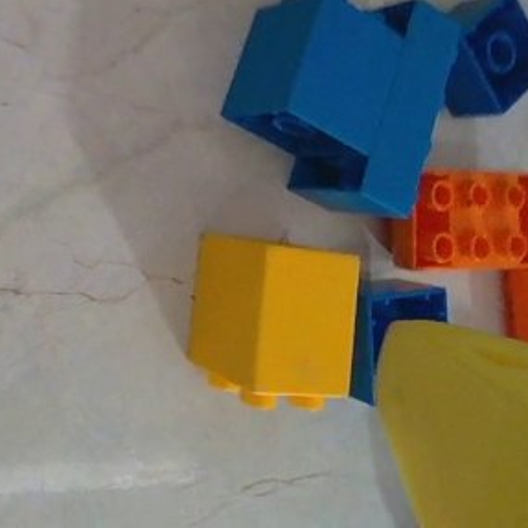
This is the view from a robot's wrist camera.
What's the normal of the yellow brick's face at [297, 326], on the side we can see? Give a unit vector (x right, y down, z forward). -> [0.58, 0.11, -0.81]
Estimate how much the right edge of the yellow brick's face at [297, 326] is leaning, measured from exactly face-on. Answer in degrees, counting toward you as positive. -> -38
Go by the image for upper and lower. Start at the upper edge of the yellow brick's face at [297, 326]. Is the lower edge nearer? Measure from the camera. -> no
